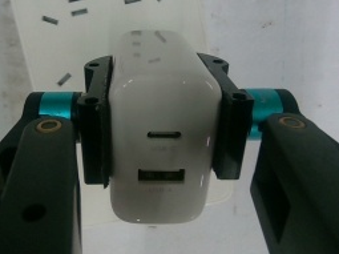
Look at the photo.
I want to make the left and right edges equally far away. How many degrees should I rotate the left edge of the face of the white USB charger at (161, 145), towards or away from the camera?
turn it 7° away from the camera
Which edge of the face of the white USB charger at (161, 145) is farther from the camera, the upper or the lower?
lower
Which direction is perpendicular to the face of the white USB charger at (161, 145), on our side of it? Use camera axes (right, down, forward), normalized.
x=0.13, y=0.45, z=-0.88
